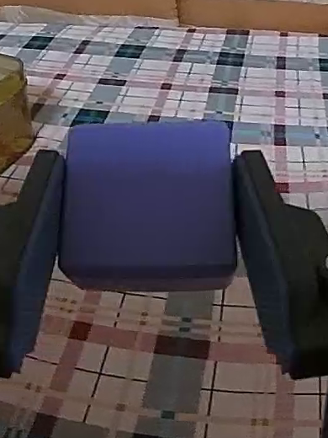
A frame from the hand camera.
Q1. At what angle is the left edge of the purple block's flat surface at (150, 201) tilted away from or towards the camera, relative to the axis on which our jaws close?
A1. 3 deg away from the camera

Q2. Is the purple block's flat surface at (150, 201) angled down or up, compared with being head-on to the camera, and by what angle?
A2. 24 deg up

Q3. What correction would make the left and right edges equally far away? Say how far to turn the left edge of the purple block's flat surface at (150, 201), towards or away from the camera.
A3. turn it 3 deg towards the camera

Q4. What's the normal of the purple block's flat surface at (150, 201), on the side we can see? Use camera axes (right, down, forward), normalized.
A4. [-0.02, -0.37, -0.93]

